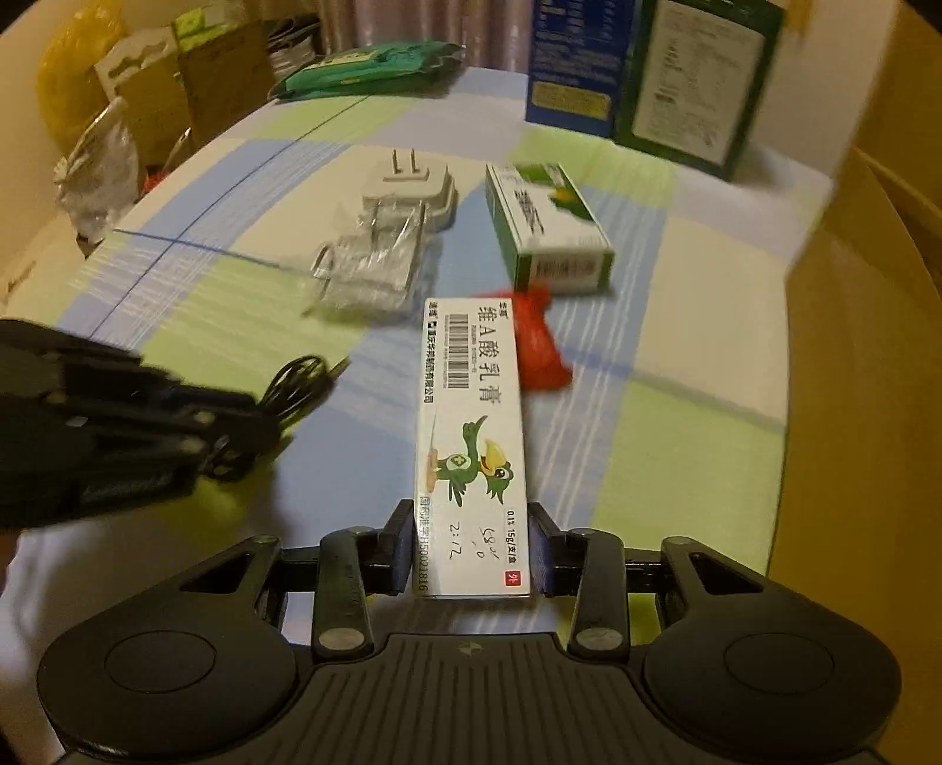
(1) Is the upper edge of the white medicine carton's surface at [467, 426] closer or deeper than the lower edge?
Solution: deeper
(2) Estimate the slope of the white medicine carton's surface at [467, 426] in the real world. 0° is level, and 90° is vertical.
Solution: 3°
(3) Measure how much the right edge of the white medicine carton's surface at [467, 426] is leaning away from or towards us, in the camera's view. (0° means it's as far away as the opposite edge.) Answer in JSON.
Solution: {"direction": "towards", "degrees": 1}
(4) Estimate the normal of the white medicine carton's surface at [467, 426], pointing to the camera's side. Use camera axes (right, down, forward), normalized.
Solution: x=-0.01, y=-0.59, z=-0.81
